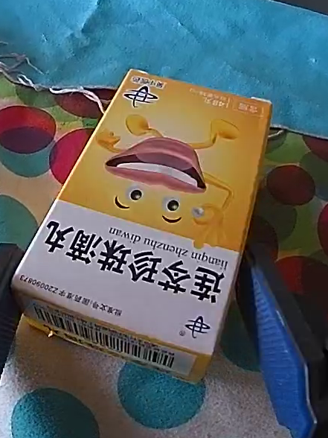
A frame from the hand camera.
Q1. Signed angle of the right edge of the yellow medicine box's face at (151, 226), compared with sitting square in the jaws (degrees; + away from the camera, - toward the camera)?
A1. -1

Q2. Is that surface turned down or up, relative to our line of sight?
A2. up

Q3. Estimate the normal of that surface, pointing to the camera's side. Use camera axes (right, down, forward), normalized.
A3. (0.05, -0.53, -0.85)

